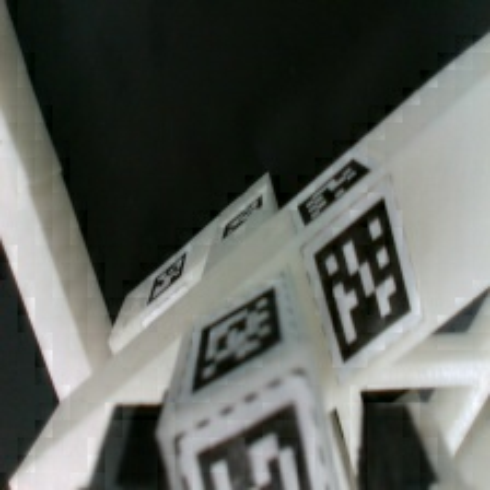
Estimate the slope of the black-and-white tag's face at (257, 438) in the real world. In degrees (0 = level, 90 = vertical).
1 degree
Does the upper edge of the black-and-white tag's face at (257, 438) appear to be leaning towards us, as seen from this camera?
yes
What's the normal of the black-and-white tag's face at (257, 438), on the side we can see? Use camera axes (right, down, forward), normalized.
[-0.02, 0.22, -0.98]
